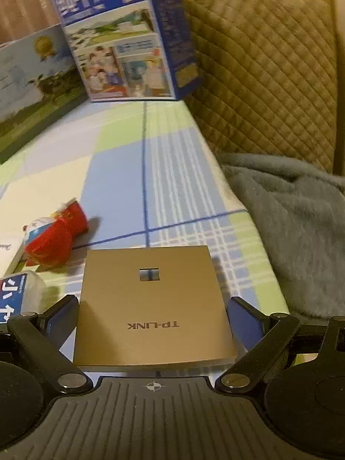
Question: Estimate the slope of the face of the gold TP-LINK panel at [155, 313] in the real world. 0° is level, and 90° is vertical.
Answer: 13 deg

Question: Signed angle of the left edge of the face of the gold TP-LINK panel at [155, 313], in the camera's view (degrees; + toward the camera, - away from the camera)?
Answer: 0

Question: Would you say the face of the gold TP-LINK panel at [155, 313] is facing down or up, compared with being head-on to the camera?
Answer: up

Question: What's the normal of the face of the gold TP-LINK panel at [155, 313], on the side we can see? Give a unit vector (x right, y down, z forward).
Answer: [0.05, -0.68, -0.73]

